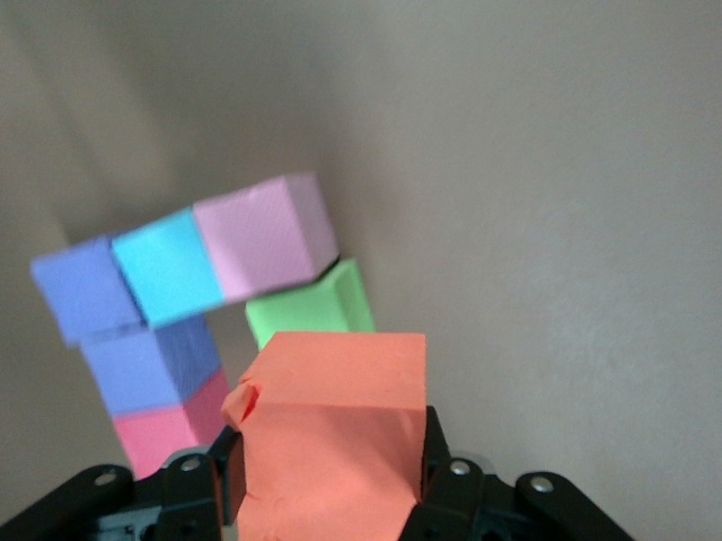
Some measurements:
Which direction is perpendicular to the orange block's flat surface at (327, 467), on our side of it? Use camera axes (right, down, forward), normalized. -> [-0.11, 0.20, -0.97]
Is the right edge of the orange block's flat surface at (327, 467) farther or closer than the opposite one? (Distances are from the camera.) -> closer
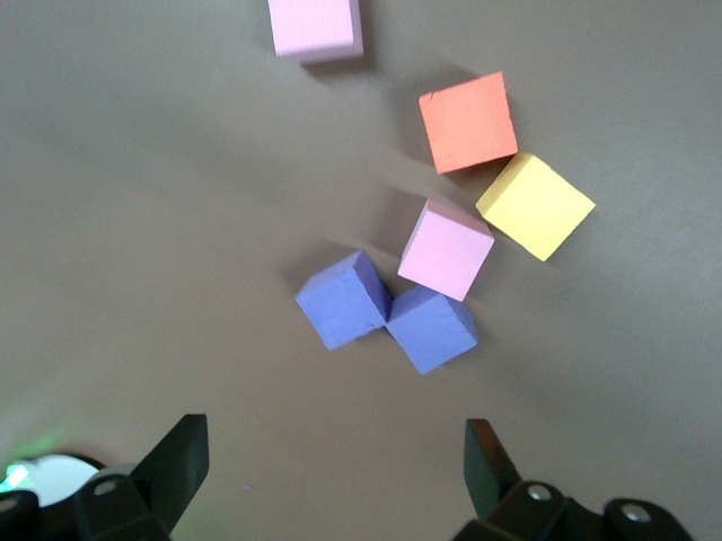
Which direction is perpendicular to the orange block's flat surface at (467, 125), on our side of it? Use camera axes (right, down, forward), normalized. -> [-0.14, 0.31, -0.94]
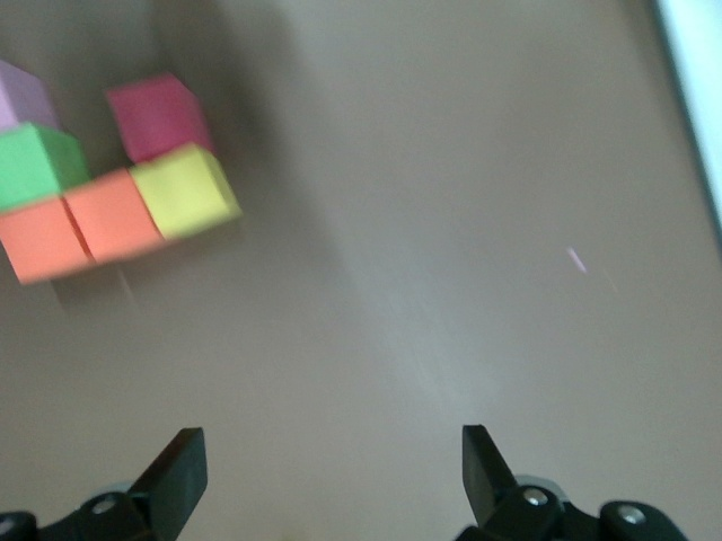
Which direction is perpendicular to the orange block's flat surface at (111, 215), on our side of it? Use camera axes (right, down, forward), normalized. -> [0.04, 0.10, -0.99]
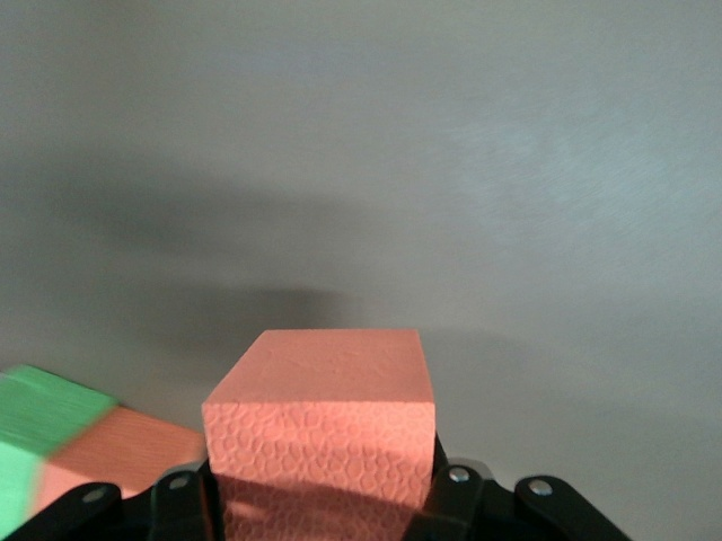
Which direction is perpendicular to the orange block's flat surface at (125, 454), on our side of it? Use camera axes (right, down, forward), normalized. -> [0.29, -0.93, -0.24]
